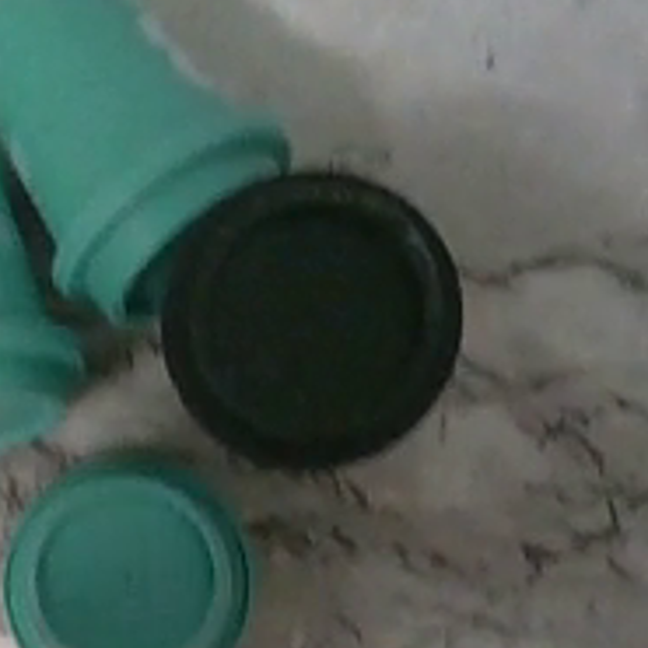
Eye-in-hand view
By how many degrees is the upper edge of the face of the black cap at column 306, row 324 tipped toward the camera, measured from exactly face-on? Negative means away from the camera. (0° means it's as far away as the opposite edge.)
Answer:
-8
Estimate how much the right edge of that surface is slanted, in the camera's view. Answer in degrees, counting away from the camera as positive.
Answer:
4
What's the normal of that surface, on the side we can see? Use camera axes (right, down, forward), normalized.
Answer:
x=0.09, y=-0.13, z=-0.99
